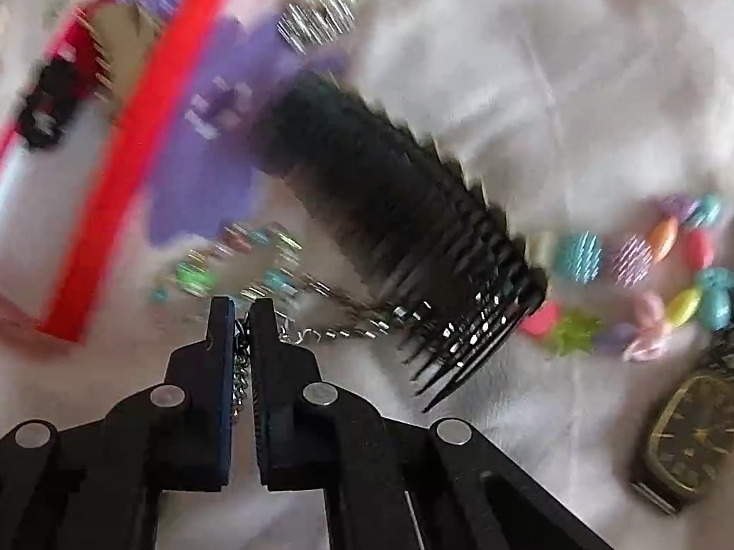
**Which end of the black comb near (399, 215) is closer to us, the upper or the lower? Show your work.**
Ends: lower (509, 350); upper (278, 88)
Axis, upper to lower (right, down, forward): [0.51, 0.71, -0.49]
Result: The lower end

